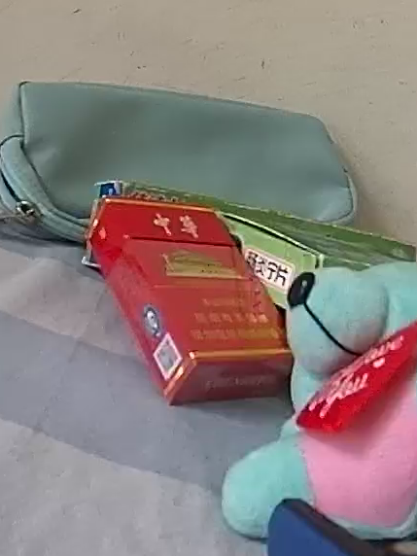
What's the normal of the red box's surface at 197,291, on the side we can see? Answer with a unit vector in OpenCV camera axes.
x=0.33, y=-0.77, z=-0.56
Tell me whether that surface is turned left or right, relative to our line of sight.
right
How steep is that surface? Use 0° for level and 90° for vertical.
13°
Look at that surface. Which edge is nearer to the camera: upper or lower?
the lower edge
